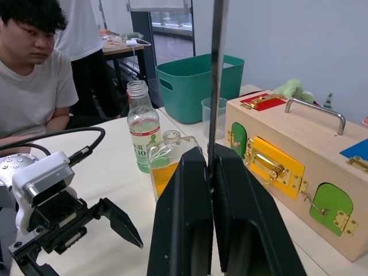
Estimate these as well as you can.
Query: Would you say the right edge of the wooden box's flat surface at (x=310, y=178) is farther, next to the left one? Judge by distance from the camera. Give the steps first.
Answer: Normal (right, down, forward): [-0.91, 0.22, -0.34]
Result: No.
